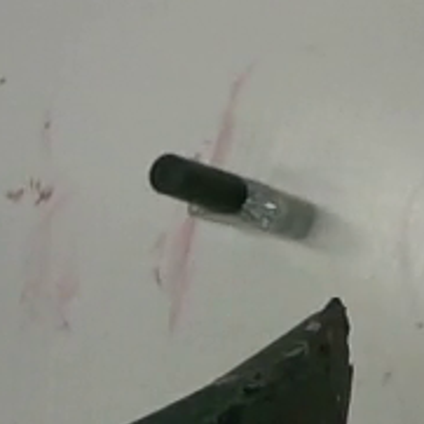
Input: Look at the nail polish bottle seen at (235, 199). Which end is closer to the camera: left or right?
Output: left
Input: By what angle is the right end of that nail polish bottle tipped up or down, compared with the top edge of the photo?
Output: 18 degrees down
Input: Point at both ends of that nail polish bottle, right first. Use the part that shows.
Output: (315, 225) and (150, 172)
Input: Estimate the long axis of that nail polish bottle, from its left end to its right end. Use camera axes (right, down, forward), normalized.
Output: [0.76, 0.24, 0.61]
